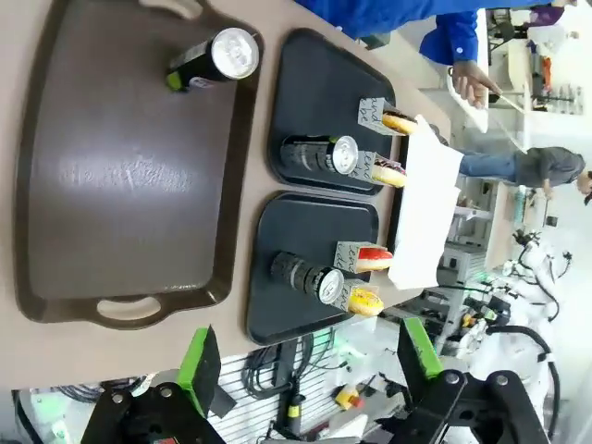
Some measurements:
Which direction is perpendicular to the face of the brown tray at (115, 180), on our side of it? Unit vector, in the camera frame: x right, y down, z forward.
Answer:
(0.69, 0.17, -0.70)
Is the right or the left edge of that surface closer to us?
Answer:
Left.
